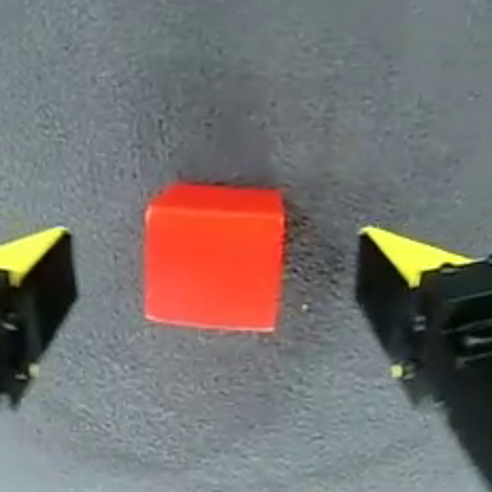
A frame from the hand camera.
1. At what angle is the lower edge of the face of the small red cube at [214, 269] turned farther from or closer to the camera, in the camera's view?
farther by 20 degrees
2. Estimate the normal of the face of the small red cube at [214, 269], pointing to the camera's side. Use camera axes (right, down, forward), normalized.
(-0.05, 0.30, -0.95)
